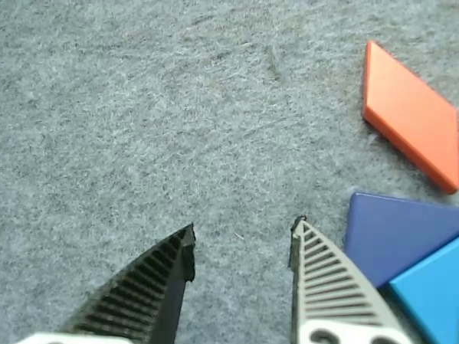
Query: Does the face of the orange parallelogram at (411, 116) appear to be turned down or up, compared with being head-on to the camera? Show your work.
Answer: Normal (right, down, forward): x=-0.15, y=-0.30, z=-0.94
Result: up
